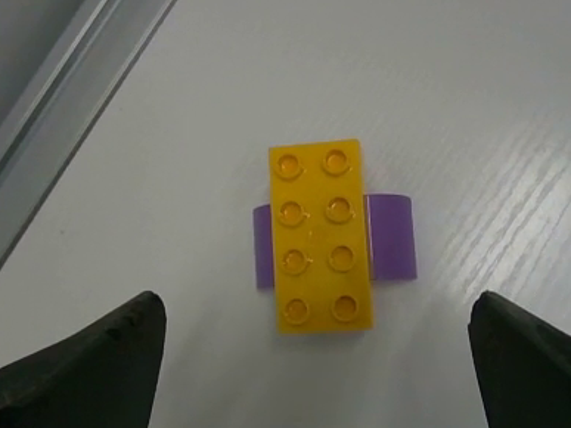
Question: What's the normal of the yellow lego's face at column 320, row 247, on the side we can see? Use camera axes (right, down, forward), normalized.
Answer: x=-0.16, y=-0.08, z=-0.98

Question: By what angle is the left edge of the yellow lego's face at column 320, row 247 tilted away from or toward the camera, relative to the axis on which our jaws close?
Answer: 6° away

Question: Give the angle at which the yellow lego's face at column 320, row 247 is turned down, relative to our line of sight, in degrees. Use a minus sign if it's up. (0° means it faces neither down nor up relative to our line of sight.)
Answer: -1

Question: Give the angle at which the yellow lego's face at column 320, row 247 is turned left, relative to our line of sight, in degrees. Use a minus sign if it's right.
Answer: 6

